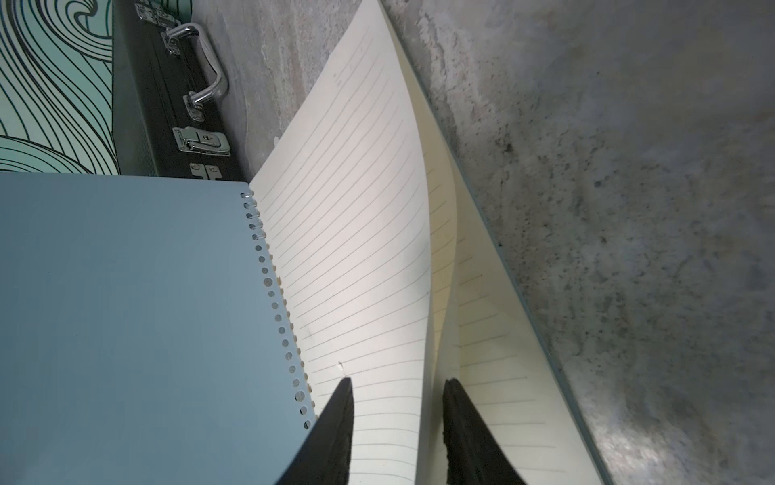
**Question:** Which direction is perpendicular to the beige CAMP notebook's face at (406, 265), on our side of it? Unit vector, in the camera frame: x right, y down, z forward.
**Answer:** [-0.65, 0.08, -0.75]

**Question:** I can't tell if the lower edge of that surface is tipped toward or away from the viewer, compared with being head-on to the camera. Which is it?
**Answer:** away from the viewer

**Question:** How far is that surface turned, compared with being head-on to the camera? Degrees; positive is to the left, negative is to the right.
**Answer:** 37

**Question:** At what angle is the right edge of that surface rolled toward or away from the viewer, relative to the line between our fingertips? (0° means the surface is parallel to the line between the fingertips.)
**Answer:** toward the viewer by 39 degrees

